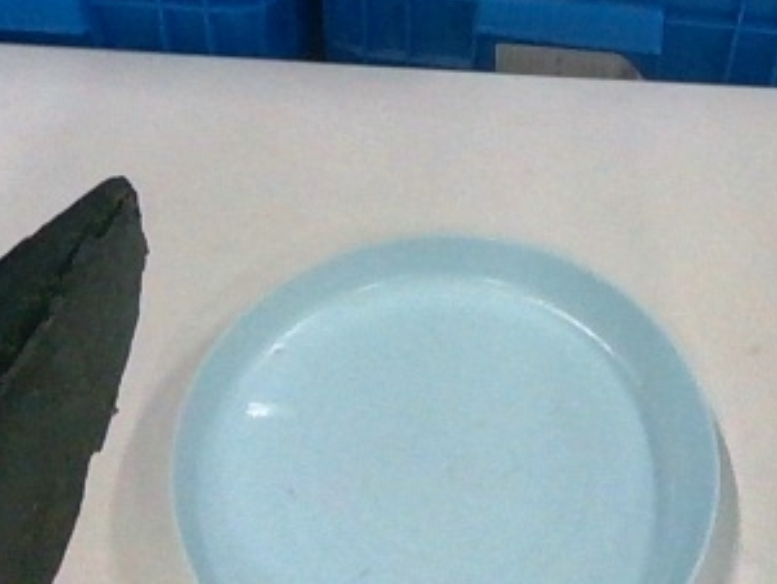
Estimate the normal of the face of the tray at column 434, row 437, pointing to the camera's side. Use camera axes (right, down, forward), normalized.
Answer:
[-0.01, -0.69, -0.72]
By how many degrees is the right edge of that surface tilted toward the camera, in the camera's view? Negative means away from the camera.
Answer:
-1
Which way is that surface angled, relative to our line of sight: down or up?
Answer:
up
